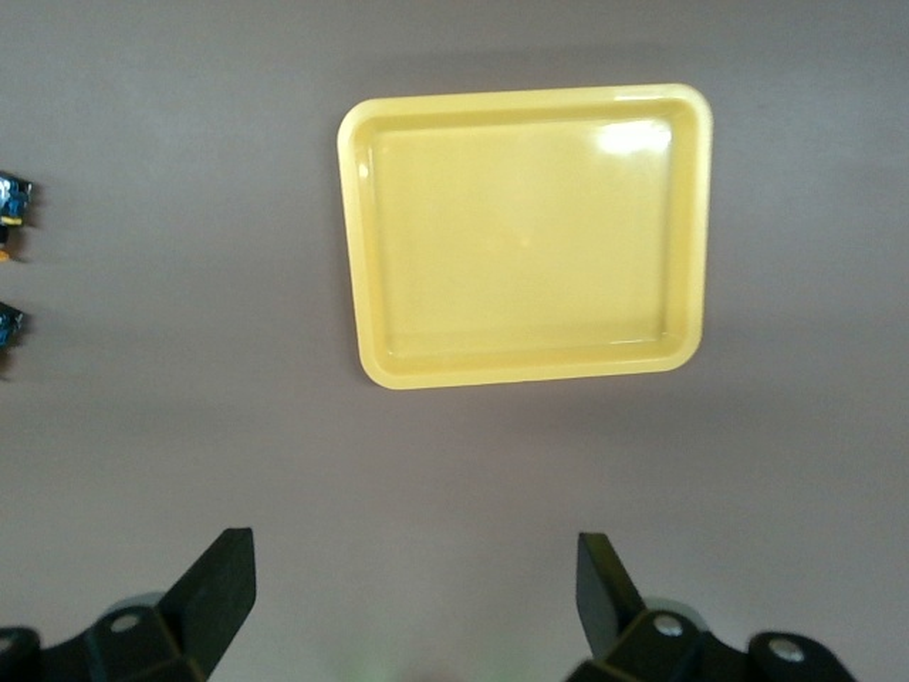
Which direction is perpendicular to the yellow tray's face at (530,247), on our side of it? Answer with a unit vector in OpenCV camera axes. [0.04, 0.24, -0.97]
